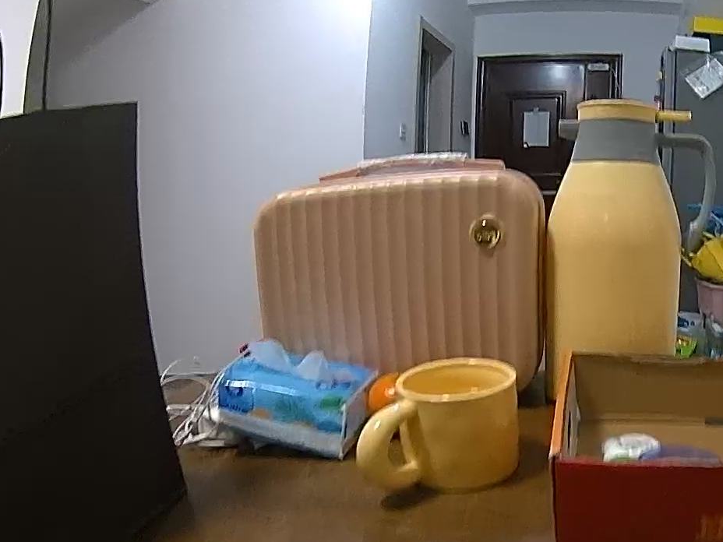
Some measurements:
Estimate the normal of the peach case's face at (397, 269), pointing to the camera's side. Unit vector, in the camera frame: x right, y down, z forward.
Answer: x=-0.35, y=0.13, z=-0.93
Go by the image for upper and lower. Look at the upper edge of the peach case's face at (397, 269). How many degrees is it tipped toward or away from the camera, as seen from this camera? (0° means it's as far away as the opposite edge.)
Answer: Toward the camera by 8°.
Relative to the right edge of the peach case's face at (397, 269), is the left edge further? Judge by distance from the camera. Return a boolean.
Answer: True
